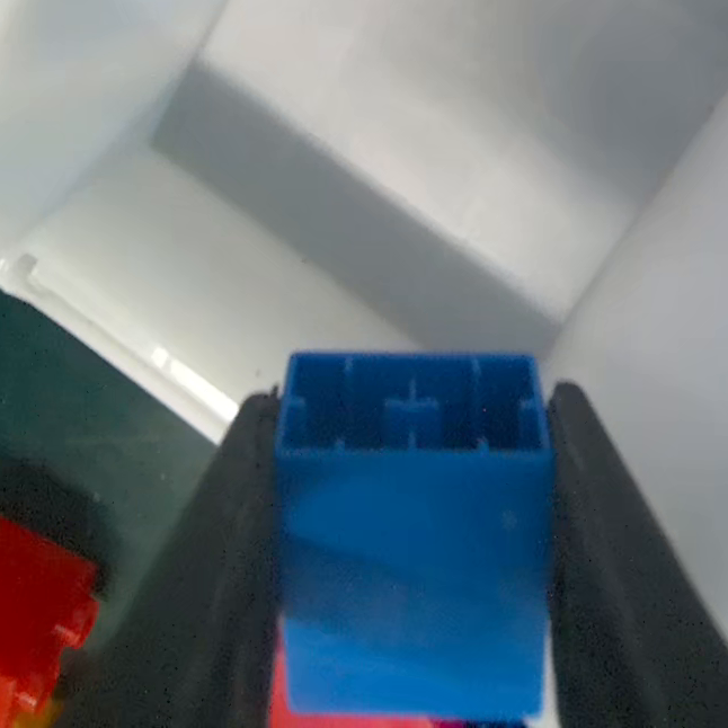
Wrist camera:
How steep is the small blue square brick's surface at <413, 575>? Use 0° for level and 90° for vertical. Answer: 12°.
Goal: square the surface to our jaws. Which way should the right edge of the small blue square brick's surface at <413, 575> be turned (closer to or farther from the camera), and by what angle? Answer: Turn it 1° farther from the camera.
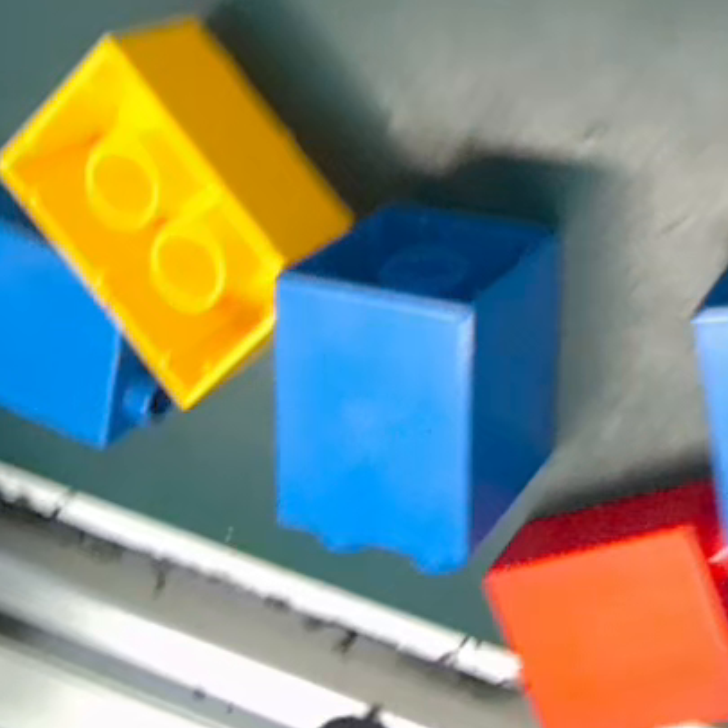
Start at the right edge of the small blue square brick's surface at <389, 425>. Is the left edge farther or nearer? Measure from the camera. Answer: Farther.
